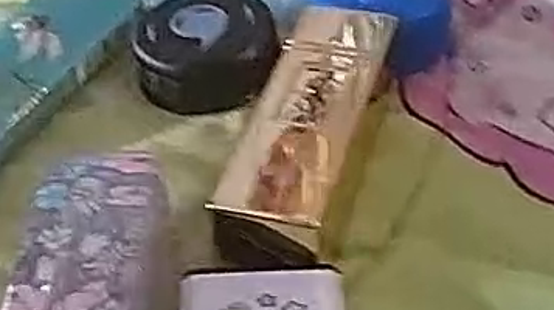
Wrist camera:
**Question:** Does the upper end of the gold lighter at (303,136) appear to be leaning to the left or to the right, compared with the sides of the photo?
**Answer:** To the right

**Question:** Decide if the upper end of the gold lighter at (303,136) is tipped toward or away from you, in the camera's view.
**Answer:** Away from me

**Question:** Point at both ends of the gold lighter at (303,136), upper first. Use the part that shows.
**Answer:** (349,0) and (257,272)

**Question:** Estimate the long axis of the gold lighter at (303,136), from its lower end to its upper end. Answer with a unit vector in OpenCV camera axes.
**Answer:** x=0.25, y=-0.72, z=0.64

